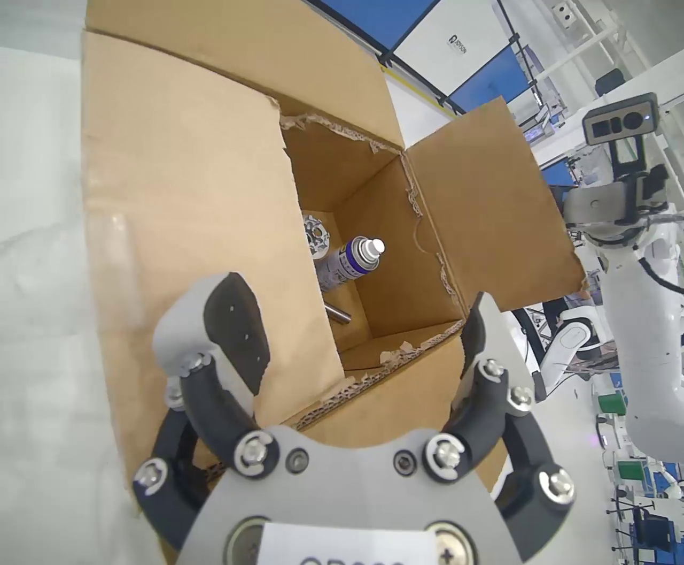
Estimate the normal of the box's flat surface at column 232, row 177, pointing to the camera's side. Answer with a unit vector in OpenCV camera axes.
x=0.67, y=-0.24, z=-0.70
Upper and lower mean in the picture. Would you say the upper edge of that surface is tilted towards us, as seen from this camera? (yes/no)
No.
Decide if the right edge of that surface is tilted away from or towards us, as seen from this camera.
Away.
